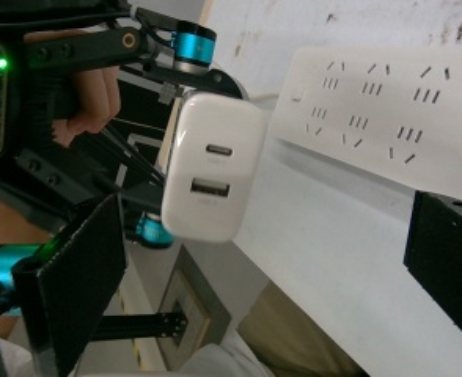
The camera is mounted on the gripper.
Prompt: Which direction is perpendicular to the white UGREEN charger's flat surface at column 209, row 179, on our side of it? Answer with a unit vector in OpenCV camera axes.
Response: (0.04, 0.32, -0.95)

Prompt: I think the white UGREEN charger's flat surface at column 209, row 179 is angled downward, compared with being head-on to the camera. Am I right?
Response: Yep

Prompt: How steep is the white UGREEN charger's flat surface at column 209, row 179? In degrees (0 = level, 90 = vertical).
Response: 64 degrees

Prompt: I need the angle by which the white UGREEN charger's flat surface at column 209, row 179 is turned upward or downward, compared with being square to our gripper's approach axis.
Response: Downward by 1 degree

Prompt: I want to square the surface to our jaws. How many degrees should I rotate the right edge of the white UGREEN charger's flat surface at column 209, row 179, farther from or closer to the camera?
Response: Turn it closer to the camera by 1 degree

